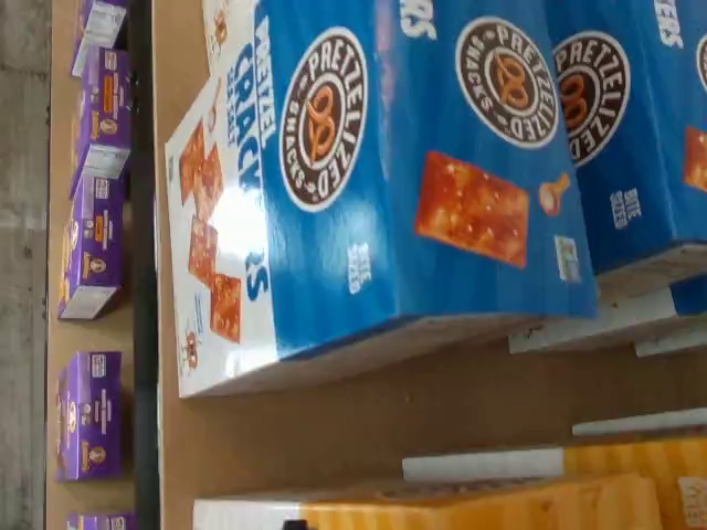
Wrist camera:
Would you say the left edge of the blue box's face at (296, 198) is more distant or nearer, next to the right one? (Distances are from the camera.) more distant
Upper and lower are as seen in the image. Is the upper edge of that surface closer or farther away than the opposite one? farther away
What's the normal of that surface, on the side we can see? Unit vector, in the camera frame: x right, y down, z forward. [-0.86, -0.07, -0.51]
